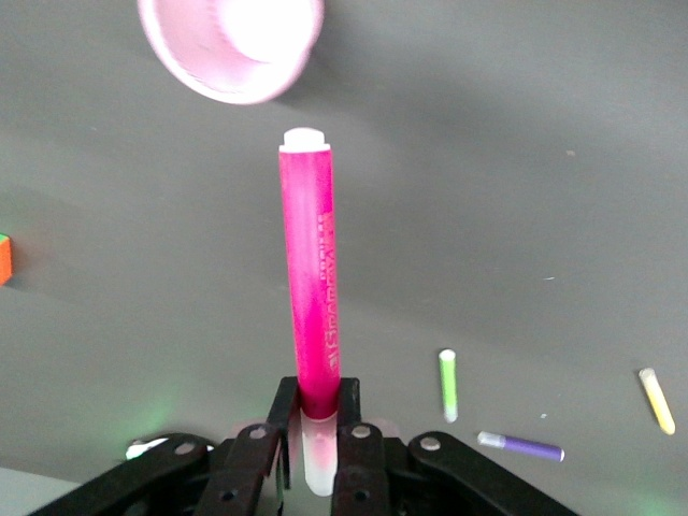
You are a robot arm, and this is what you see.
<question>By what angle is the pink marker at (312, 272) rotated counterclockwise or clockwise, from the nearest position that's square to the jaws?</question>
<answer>1 deg counterclockwise</answer>
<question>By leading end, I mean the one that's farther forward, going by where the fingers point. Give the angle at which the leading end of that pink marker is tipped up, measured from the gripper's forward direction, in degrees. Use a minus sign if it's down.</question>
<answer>-72</answer>
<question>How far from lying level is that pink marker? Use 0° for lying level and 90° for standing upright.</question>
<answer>13 deg</answer>
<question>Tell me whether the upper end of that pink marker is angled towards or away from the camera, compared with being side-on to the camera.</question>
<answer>Towards</answer>
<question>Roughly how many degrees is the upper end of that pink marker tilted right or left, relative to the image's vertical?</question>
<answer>4 deg left</answer>
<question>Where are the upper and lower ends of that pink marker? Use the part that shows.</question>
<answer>(301, 128) and (323, 419)</answer>
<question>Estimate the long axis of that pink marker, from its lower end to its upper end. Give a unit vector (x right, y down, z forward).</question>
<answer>[-0.04, -0.93, -0.38]</answer>
